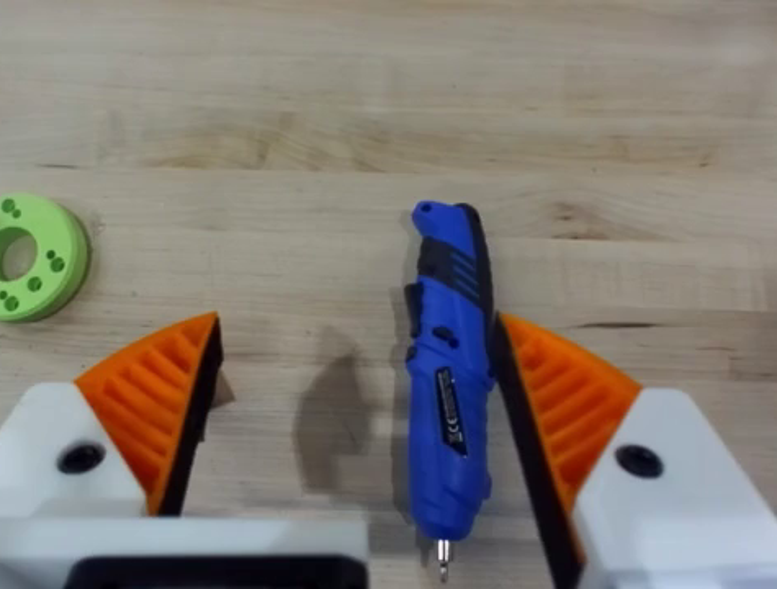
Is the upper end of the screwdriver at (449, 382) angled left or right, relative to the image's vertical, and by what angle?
1° right
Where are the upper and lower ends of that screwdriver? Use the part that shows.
(453, 201) and (445, 581)
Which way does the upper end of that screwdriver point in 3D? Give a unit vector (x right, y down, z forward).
(0.05, -0.97, 0.25)
